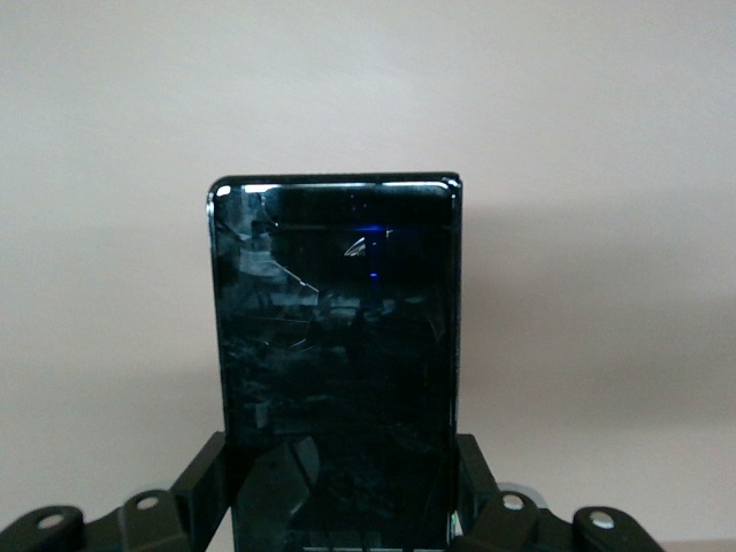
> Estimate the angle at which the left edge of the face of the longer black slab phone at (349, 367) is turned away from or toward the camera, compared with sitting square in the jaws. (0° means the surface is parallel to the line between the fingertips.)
1° away
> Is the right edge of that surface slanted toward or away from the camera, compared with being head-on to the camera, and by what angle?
4° toward
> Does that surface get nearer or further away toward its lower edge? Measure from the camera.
further away
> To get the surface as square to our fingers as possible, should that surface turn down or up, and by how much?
turn it 4° up
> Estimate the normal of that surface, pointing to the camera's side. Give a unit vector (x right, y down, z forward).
x=-0.03, y=0.14, z=-0.99
